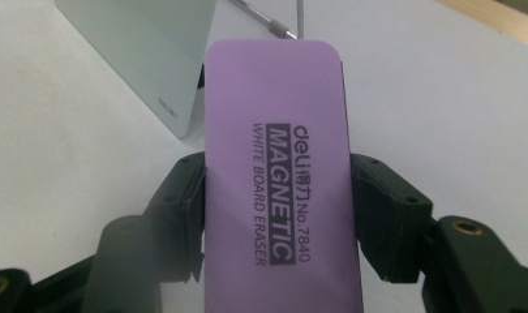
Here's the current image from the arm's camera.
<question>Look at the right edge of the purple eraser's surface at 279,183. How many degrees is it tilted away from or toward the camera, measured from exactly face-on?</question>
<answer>Away by 6 degrees</answer>
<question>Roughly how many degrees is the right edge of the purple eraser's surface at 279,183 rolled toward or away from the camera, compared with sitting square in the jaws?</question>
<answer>0 degrees</answer>
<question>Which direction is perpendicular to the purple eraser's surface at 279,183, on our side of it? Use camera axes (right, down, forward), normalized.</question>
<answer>[0.04, -0.16, -0.99]</answer>
